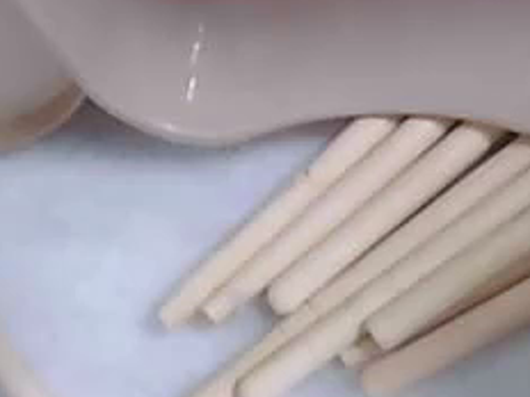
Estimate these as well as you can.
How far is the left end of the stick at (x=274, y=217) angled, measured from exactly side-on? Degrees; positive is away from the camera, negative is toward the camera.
-3
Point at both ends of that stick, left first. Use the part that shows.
(x=161, y=321) and (x=388, y=112)
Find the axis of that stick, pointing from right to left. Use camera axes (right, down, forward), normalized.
x=-0.74, y=0.67, z=-0.05
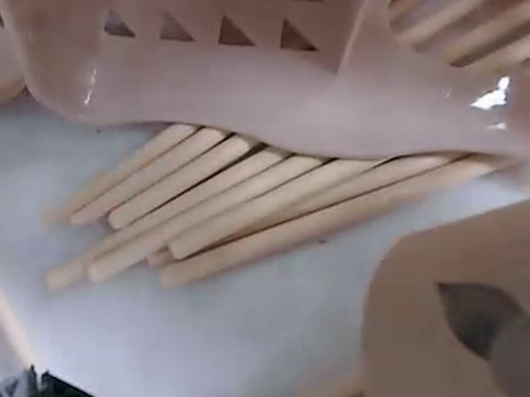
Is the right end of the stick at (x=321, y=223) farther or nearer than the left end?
farther
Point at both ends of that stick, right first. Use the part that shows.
(x=511, y=152) and (x=162, y=281)
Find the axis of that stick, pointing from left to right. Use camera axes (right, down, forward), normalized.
x=0.89, y=-0.33, z=0.31
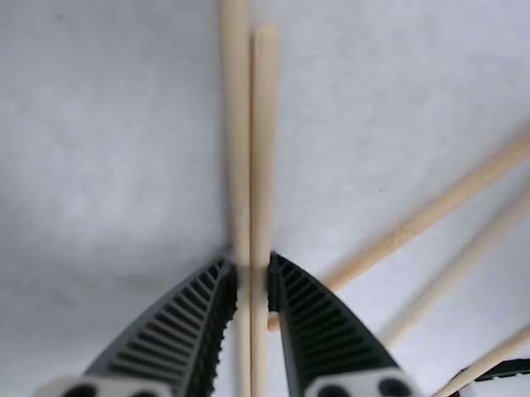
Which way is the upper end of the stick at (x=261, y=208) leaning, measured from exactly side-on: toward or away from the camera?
toward the camera
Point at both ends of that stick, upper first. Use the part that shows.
(x=265, y=25) and (x=257, y=396)
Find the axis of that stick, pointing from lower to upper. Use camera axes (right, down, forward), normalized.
x=0.02, y=-0.87, z=-0.49
